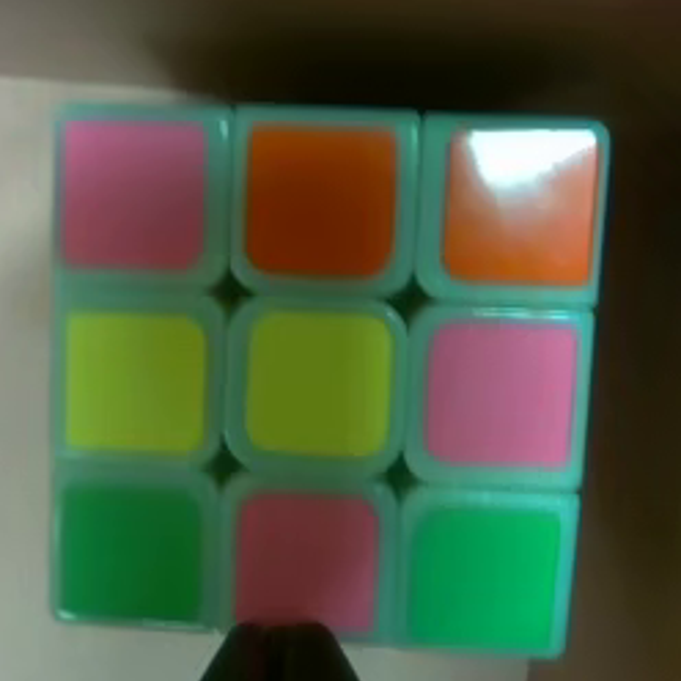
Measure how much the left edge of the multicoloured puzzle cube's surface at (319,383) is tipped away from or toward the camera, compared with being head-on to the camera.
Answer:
0°
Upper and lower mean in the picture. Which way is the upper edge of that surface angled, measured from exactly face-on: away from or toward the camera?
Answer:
toward the camera
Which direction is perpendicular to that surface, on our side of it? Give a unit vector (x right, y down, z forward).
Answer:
x=0.03, y=0.12, z=-0.99
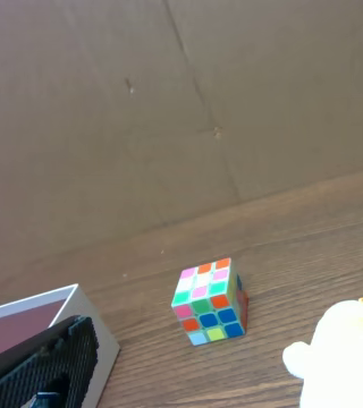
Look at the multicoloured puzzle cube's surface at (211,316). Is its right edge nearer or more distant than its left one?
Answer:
nearer
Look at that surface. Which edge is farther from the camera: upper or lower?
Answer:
the lower edge
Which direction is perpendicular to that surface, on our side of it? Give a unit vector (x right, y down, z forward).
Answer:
x=-0.21, y=0.44, z=-0.87
